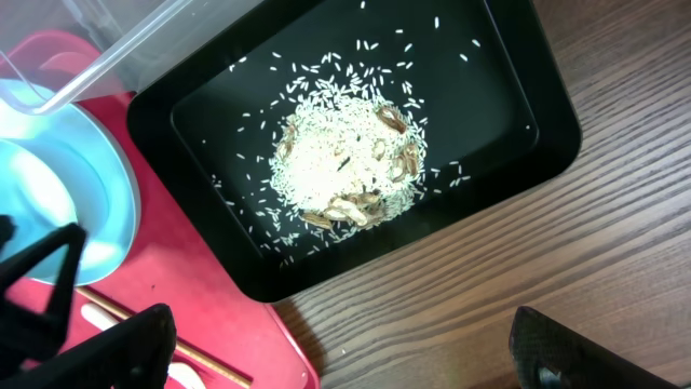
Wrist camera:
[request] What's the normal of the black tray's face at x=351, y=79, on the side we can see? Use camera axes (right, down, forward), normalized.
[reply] [-0.11, 0.32, -0.94]
